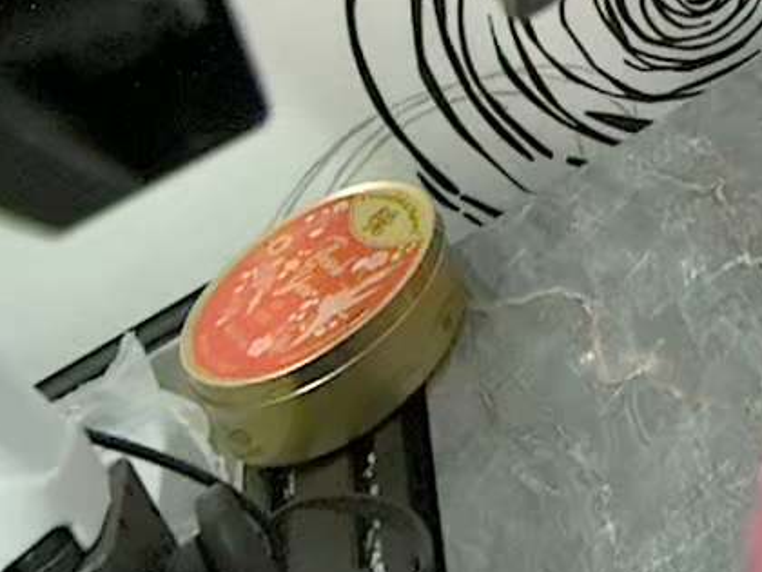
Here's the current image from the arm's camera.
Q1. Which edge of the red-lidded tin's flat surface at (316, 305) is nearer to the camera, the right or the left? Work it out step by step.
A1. Normal (right, down, forward): [-0.40, -0.71, -0.57]
Result: The right edge

